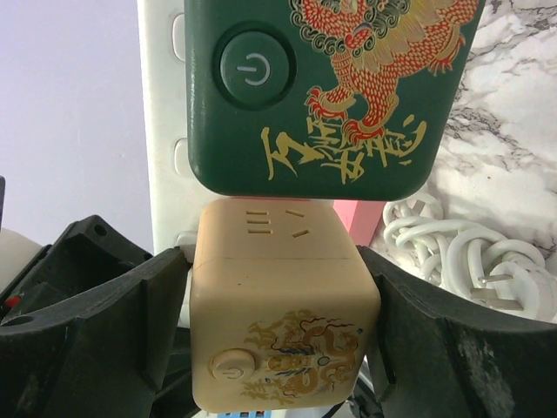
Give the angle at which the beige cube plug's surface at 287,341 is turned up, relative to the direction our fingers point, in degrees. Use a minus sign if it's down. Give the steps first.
Normal (right, down, forward): (0.10, 0.40, -0.91)
Fingers: (0.00, -0.76, 0.65)
Result: 26
